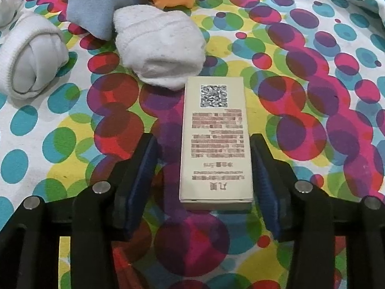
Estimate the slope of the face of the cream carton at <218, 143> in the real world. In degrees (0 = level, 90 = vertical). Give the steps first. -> Normal (right, down, forward): (-0.05, -0.32, -0.95)
Up: (-0.03, -0.39, -0.92)
Result: 4 degrees
